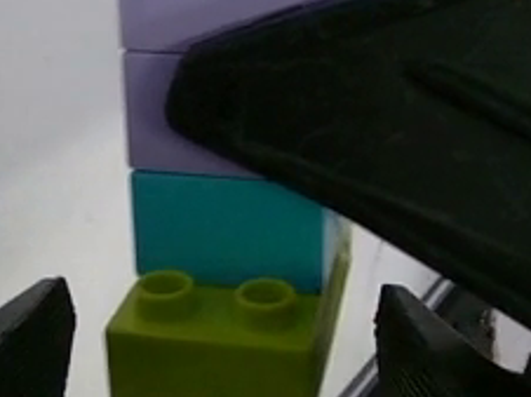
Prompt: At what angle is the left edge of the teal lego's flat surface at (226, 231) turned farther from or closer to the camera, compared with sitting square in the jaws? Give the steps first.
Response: Normal (right, down, forward): x=-0.21, y=0.44, z=-0.87
Line between the fingertips: x=1.00, y=0.01, z=0.00
Result: farther by 12 deg

